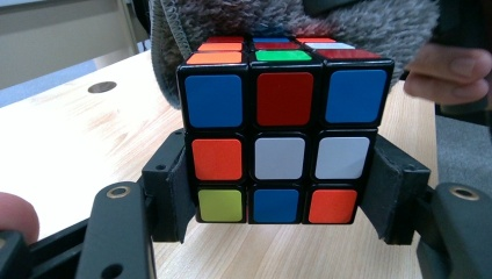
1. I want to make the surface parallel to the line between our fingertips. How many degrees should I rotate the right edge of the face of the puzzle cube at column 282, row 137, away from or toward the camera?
turn it away from the camera by 1°
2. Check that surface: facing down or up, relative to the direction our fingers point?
down
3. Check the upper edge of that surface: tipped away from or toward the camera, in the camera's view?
toward
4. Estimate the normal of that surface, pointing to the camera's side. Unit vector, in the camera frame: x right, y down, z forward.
x=-0.02, y=0.45, z=-0.89
